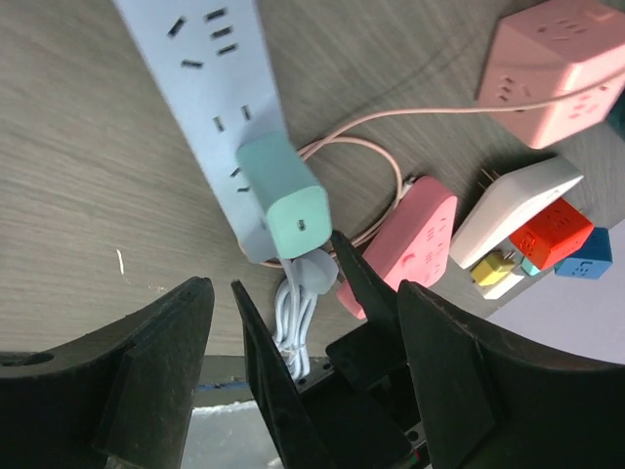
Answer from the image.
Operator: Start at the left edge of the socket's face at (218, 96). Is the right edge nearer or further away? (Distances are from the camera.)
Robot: Further away.
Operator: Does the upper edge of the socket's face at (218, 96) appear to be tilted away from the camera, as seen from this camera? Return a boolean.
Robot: False
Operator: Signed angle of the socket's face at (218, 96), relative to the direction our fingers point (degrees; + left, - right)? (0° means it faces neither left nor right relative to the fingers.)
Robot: -25
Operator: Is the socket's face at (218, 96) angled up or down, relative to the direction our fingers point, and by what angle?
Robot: 0 deg.
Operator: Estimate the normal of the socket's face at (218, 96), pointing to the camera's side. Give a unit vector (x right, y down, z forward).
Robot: [0.42, 0.70, -0.58]
